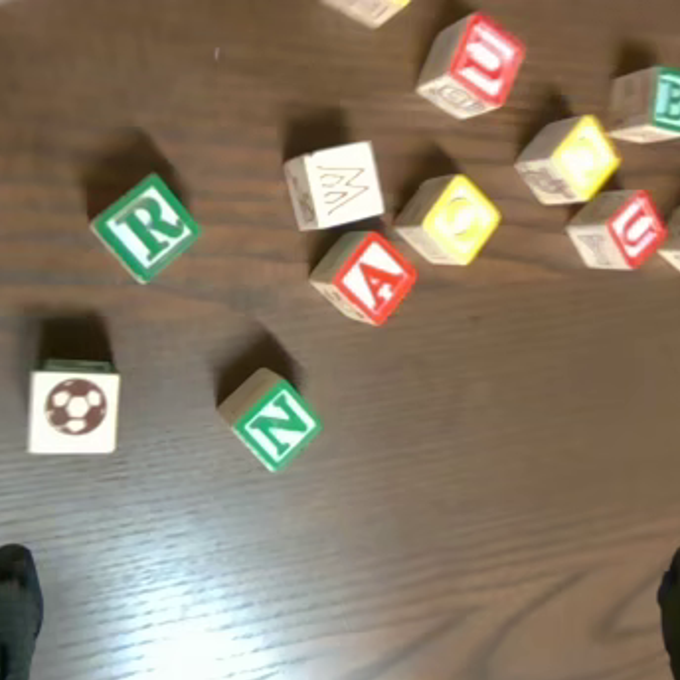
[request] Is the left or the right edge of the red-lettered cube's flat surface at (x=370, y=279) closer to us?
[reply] left
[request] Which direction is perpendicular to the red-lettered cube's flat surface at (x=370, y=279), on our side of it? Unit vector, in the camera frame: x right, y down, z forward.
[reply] (0.38, 0.15, -0.91)
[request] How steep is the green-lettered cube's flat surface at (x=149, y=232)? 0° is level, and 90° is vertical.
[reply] 0°
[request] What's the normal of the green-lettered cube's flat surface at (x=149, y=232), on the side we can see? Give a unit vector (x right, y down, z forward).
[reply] (0.37, 0.12, -0.92)
